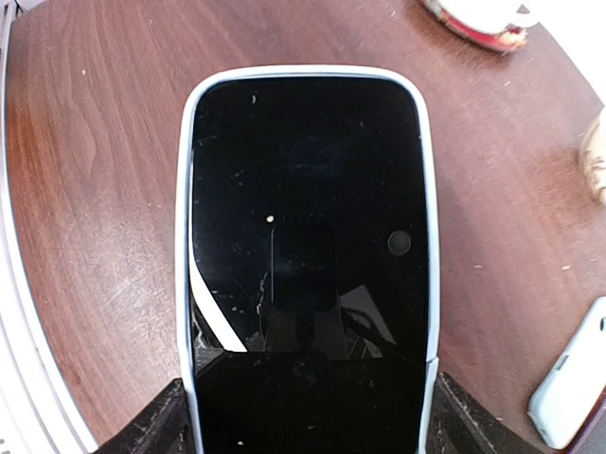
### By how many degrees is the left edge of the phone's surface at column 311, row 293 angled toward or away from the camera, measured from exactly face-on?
3 degrees toward.

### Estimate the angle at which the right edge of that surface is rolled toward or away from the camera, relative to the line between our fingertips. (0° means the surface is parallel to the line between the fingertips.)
3 degrees away.

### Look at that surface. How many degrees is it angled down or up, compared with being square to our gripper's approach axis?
31 degrees up.

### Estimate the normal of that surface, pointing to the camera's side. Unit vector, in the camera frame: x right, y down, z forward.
[0.03, -0.13, -0.99]

